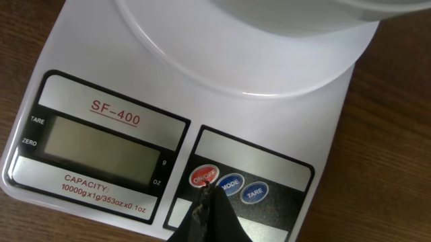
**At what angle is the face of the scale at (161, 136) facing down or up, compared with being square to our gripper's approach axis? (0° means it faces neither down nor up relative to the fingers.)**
23 degrees up.

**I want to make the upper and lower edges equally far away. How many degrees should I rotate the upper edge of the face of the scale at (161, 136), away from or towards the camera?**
Turn it 7 degrees away from the camera.

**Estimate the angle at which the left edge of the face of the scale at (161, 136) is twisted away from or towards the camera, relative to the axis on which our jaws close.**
9 degrees towards.

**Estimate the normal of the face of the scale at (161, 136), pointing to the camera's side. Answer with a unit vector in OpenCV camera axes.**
(0.15, 0.05, -0.99)

